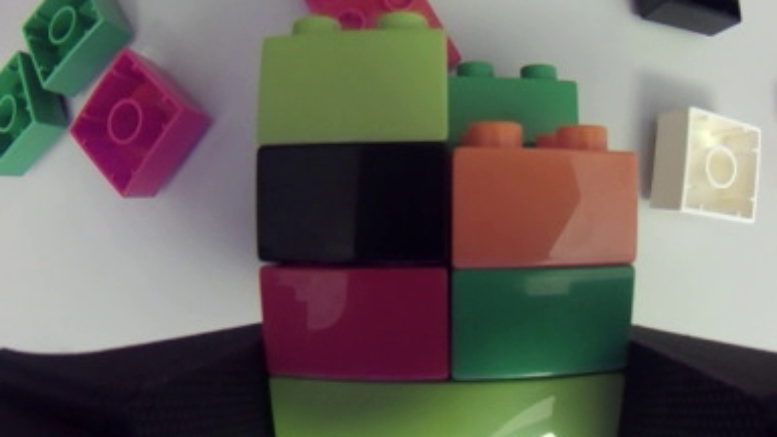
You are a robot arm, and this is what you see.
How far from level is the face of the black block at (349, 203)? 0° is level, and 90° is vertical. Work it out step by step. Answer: Normal (right, down, forward): (-0.08, 0.05, -1.00)
Up: (-0.03, 0.05, -1.00)
Result: 3 degrees.
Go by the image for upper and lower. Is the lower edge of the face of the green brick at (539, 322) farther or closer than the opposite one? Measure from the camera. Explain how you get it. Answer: Normal (right, down, forward): (-0.07, 0.07, -1.00)
Result: Farther.
